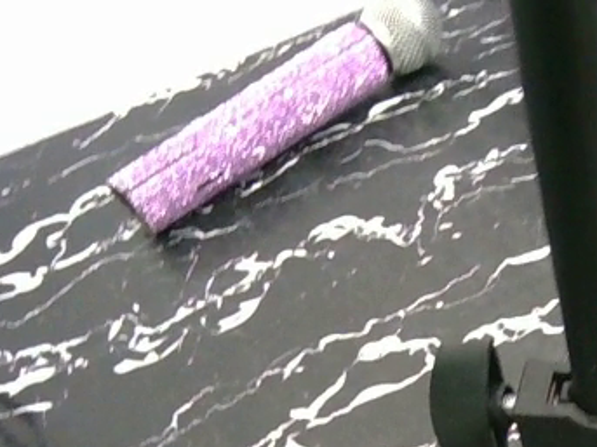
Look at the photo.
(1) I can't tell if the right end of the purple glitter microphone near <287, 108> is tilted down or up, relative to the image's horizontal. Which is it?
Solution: Up.
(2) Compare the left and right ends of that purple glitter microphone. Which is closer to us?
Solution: Left.
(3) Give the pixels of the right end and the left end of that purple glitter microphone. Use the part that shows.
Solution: <440, 15> and <127, 206>
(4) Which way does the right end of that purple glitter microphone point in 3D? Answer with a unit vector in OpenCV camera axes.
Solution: (0.77, -0.57, 0.27)
